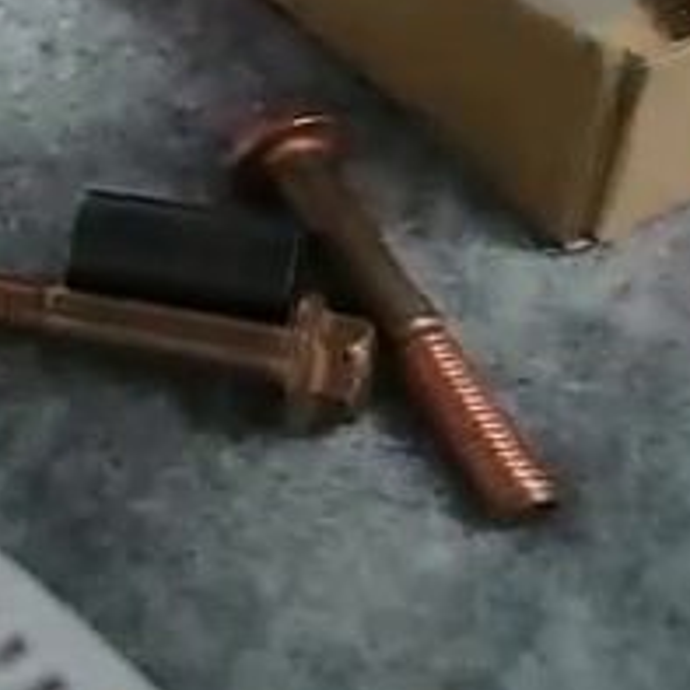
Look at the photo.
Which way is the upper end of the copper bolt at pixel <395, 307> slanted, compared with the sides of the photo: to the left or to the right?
Left
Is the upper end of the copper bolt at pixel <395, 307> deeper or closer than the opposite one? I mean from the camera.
Deeper
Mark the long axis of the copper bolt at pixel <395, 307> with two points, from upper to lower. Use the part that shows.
<268, 115> and <533, 516>
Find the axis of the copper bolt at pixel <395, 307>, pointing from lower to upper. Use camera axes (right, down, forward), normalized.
[-0.43, -0.77, 0.47]
